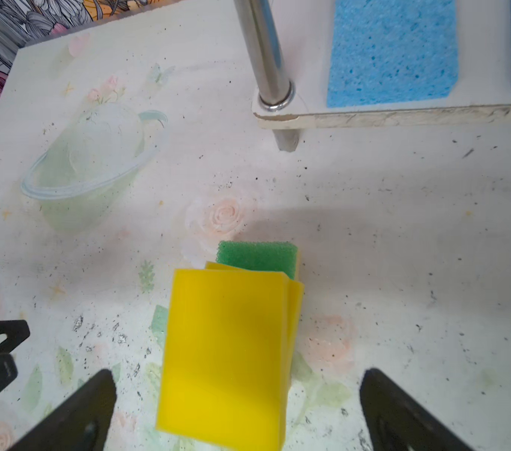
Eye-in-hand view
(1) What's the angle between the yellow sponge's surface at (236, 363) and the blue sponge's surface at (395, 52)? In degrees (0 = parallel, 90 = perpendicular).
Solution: 2°
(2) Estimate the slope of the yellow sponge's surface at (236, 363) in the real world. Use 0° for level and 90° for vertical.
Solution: 1°
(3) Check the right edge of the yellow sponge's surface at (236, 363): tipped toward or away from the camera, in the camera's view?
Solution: Toward the camera
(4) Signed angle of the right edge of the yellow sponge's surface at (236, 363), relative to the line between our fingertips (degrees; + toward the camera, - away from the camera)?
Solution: 18
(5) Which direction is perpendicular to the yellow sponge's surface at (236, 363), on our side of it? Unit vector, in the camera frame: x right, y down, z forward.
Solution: (-0.25, -0.31, -0.92)
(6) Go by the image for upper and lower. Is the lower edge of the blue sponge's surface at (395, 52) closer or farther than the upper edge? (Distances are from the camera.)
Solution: Closer
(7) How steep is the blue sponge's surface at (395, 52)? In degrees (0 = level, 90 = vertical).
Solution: 1°
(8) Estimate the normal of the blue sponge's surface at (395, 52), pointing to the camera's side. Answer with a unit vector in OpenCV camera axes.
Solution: (-0.26, -0.28, -0.93)
